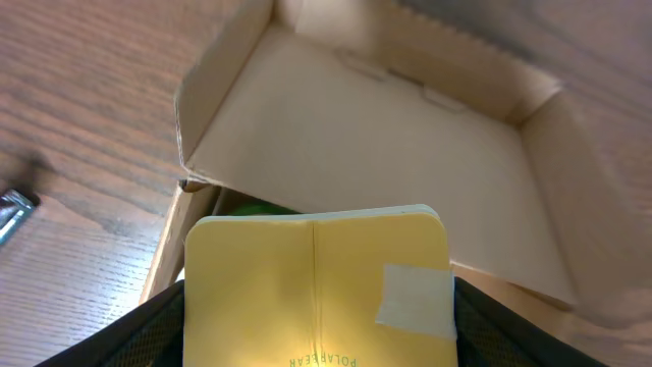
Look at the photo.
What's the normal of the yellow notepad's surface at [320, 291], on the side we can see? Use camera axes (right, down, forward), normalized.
[0.00, -0.10, -1.00]

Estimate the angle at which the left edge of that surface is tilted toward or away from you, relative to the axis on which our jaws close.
0 deg

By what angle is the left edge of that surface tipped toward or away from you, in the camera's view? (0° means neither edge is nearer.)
away by 1 deg

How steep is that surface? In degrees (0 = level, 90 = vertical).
14 deg

